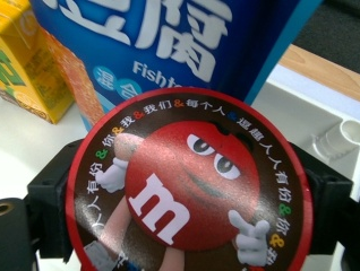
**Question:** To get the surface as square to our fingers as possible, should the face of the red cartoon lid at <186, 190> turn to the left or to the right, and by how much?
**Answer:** Turn it 3 degrees to the right.

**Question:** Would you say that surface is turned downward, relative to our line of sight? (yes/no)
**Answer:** No.

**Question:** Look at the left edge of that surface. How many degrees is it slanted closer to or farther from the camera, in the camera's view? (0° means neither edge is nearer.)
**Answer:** 5 degrees closer to the camera.

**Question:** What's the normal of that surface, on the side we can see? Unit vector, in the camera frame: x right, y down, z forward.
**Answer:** [0.06, -0.38, -0.92]

